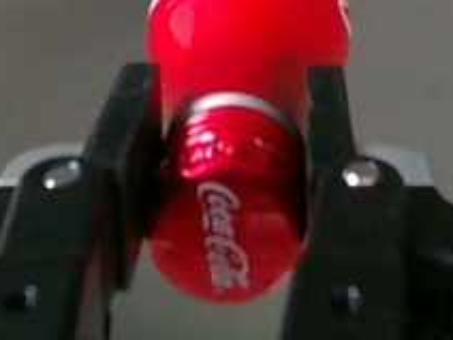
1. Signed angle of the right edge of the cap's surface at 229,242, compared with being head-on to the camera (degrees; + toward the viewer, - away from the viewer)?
10
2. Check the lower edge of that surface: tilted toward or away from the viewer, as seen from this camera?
away
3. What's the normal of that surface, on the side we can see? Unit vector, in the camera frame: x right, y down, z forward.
(-0.13, 0.61, -0.78)
